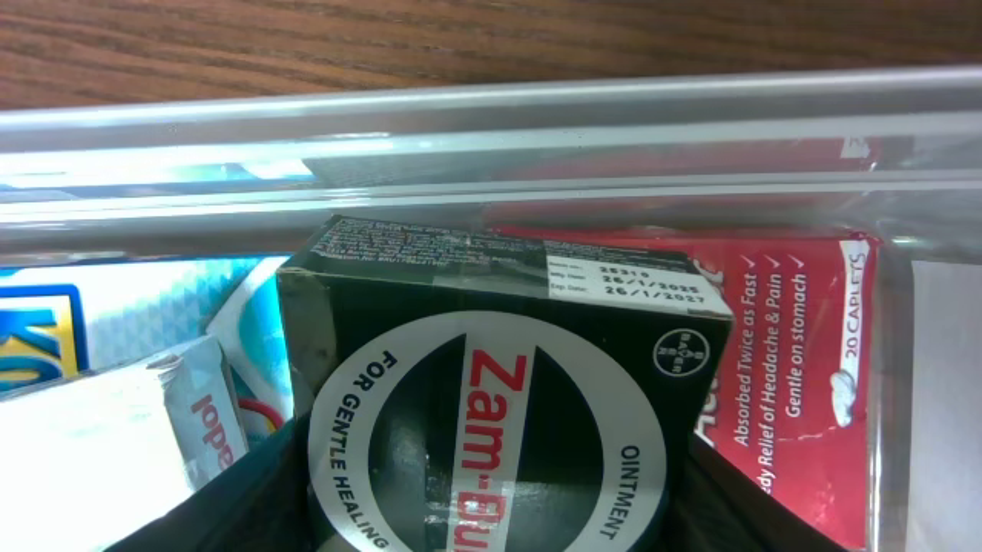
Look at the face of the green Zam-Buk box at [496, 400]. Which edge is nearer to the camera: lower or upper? upper
